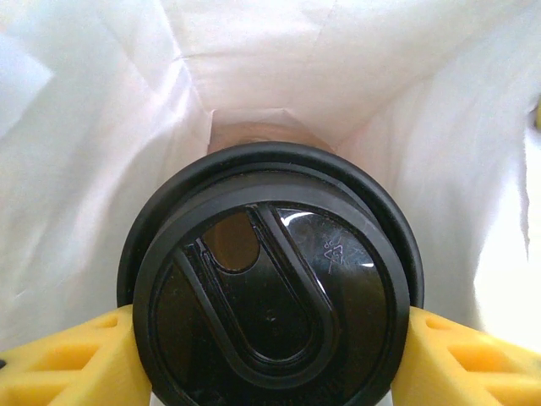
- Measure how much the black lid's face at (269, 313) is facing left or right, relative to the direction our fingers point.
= 2° right
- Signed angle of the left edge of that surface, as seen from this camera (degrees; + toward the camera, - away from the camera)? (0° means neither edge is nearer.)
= 1
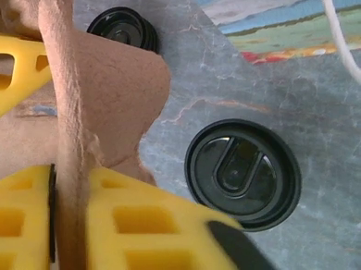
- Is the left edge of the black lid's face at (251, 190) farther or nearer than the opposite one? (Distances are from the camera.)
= Farther
